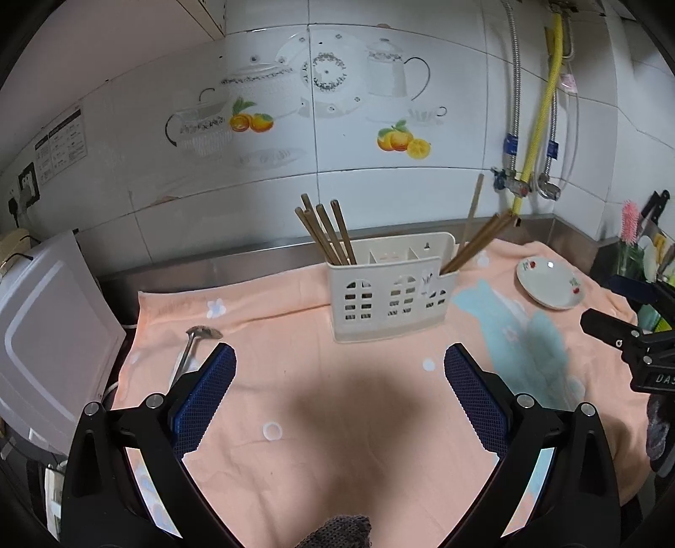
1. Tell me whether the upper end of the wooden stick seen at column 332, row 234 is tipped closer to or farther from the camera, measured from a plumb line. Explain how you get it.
Ends: upper column 318, row 204; lower column 346, row 265
Axis, lower to upper (right, down, forward): (-0.28, -0.53, -0.80)
Up: (-0.04, -0.82, -0.58)
Result: closer
